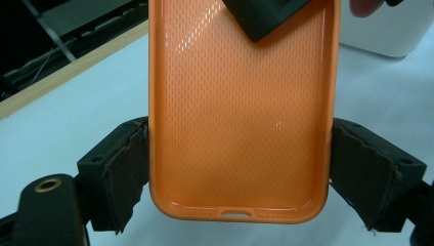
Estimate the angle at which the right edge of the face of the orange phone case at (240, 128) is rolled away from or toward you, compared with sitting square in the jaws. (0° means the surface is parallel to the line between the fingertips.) 4 deg toward me
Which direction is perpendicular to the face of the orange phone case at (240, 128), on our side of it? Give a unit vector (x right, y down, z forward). [-0.06, 0.00, -1.00]
